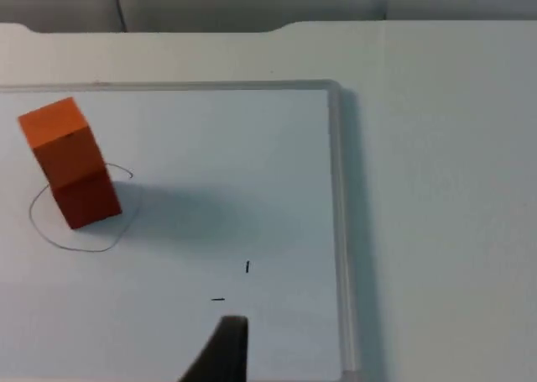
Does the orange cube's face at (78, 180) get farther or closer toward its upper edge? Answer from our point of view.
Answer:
Closer.
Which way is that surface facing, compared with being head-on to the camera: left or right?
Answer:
Right.
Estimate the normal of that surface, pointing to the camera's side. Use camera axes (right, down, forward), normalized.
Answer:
[0.49, 0.59, -0.64]
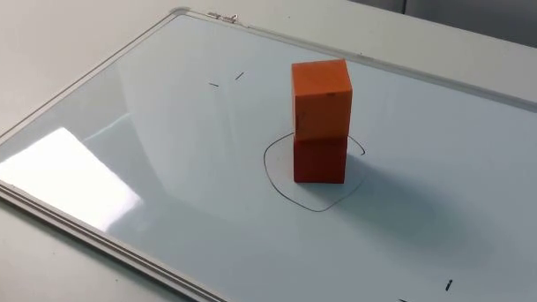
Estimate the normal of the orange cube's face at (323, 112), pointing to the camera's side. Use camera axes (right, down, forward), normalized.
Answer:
[0.01, 0.62, -0.78]
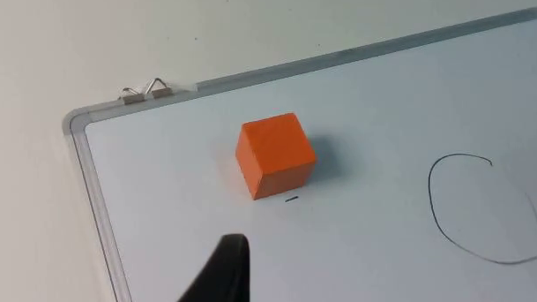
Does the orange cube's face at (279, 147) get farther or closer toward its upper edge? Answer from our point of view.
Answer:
Farther.
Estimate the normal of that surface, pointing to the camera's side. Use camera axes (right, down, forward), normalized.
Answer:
[0.16, -0.50, -0.85]
